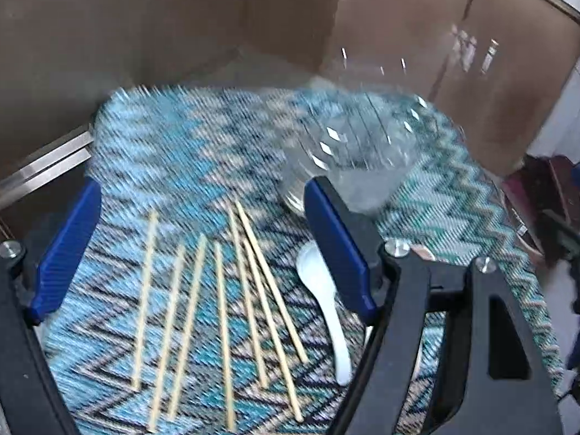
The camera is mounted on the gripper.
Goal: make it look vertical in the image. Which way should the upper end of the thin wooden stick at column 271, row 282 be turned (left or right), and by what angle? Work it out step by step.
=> Ends: upper column 236, row 200; lower column 306, row 363
Result: turn it 23 deg right
